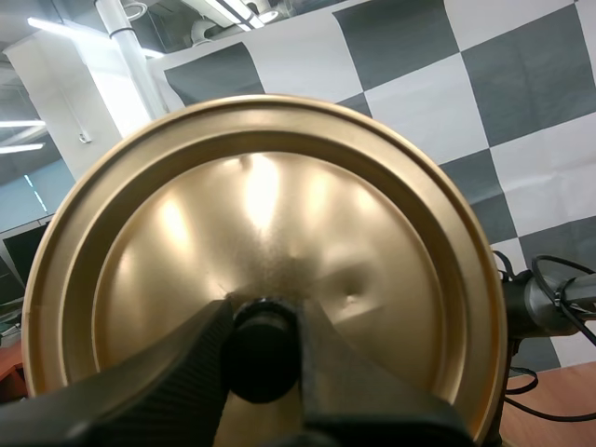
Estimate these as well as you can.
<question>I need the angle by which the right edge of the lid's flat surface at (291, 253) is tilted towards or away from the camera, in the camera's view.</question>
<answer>0 degrees</answer>
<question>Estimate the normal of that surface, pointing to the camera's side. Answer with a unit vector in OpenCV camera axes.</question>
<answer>x=0.01, y=-0.10, z=-0.99</answer>
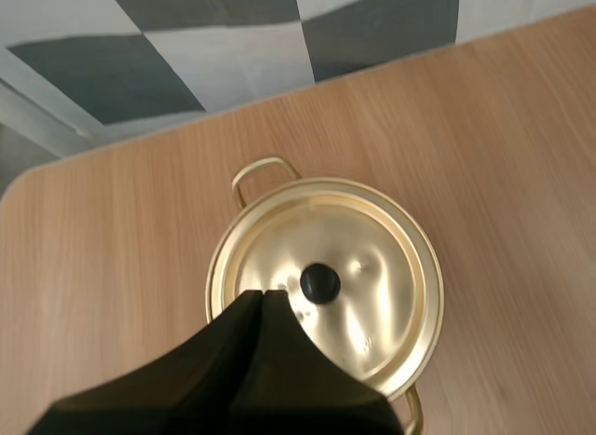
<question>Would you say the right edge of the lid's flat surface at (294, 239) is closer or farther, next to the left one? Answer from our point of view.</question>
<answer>Closer</answer>
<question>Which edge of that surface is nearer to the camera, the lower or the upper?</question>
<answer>Lower</answer>
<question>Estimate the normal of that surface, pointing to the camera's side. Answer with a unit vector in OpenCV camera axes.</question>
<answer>x=-0.22, y=-0.28, z=-0.93</answer>
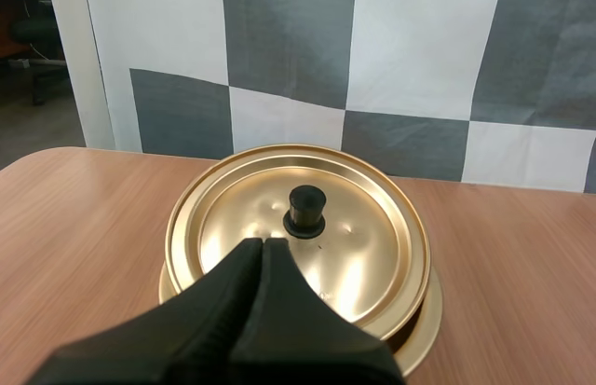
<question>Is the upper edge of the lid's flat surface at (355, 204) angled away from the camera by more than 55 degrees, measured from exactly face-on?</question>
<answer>No</answer>
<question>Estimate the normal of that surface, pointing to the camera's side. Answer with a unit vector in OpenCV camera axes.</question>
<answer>x=0.07, y=-0.73, z=-0.68</answer>
